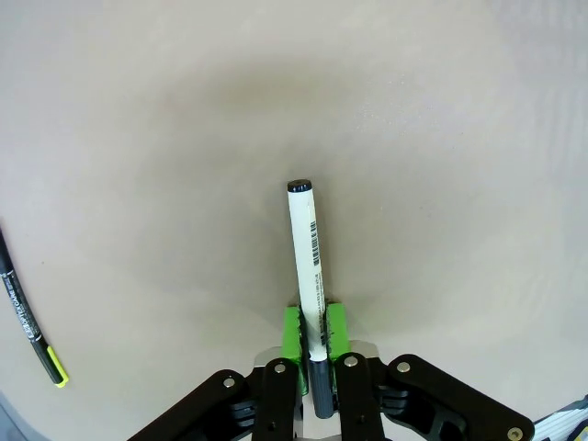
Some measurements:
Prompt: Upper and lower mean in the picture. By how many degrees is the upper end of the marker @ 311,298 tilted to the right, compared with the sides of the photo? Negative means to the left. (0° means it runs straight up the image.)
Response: -6

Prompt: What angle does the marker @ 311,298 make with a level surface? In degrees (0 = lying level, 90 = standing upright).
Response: 8°

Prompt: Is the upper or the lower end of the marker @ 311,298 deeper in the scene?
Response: the lower end

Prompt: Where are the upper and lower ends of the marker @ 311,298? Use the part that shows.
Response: 298,179 and 324,418

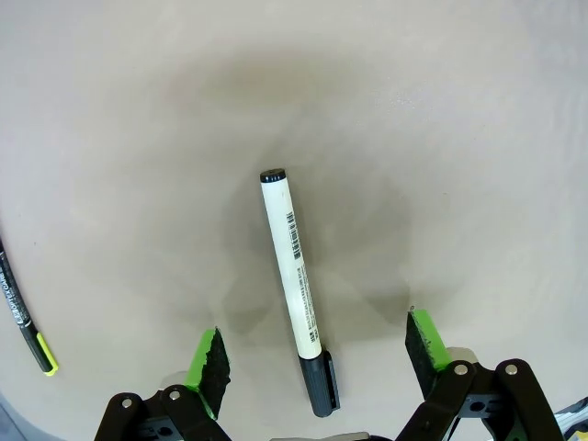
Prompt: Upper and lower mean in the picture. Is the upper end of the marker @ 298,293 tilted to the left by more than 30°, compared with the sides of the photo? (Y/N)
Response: N

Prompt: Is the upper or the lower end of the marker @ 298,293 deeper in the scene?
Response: the lower end

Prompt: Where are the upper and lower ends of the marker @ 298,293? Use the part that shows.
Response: 268,170 and 328,415

